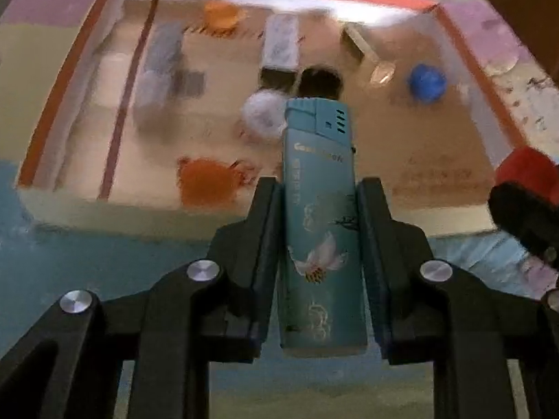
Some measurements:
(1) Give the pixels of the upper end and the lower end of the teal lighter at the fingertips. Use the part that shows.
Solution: (320, 97) and (322, 356)
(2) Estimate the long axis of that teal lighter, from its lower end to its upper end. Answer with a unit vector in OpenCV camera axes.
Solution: (0.04, -0.91, 0.42)
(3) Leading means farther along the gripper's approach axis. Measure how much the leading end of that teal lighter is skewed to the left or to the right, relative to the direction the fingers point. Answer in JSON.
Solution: {"direction": "none", "degrees": 0}
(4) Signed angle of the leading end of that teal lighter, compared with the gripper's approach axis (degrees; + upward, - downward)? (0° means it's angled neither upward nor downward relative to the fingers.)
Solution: 33
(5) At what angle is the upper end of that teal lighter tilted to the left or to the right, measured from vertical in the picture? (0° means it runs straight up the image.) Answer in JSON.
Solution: {"direction": "left", "degrees": 1}
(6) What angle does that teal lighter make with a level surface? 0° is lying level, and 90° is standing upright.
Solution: 8°
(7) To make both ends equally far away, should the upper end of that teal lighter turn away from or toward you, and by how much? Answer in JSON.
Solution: {"turn": "toward", "degrees": 25}
